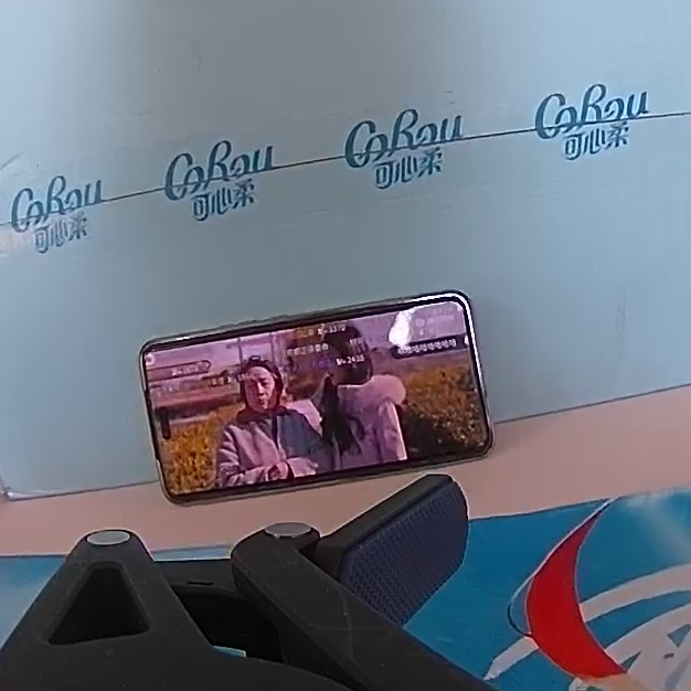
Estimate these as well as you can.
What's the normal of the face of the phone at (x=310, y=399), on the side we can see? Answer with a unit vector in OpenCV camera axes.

(-0.14, 0.01, -0.99)

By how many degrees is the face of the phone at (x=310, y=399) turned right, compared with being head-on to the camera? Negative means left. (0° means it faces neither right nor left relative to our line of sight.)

-10

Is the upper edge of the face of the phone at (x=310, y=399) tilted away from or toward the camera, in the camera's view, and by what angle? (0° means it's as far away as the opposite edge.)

5 degrees toward the camera

